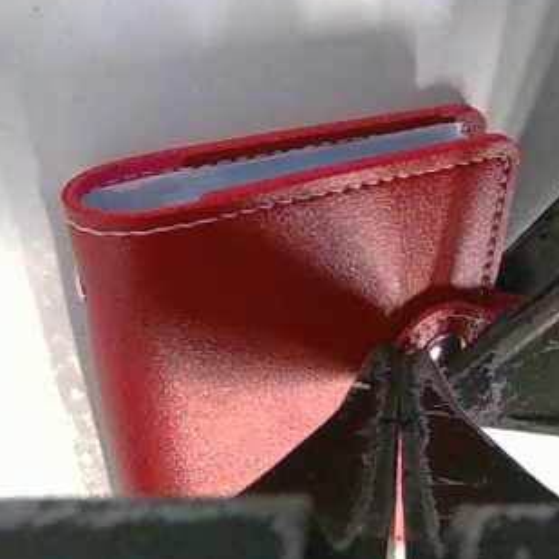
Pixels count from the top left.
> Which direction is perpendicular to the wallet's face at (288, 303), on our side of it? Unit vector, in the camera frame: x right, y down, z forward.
x=0.36, y=0.54, z=-0.76
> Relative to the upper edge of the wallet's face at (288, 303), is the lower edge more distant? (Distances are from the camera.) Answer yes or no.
yes
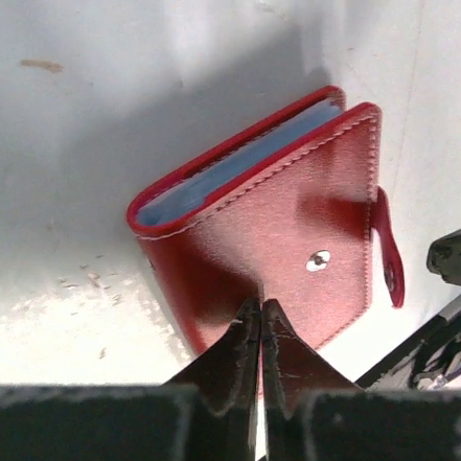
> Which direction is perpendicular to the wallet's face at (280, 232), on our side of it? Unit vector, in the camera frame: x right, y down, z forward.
x=0.52, y=0.50, z=-0.70
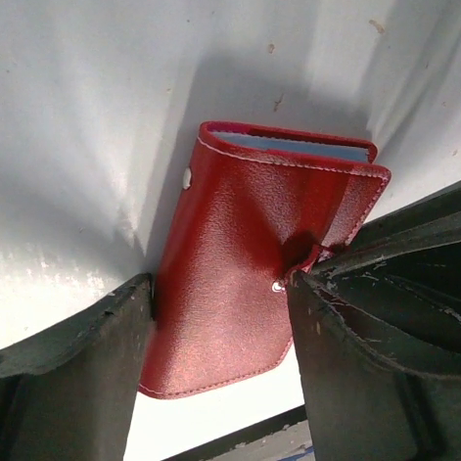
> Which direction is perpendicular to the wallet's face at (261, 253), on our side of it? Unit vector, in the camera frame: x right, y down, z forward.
x=0.36, y=0.59, z=-0.72
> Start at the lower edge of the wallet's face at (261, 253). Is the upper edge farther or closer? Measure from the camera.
closer
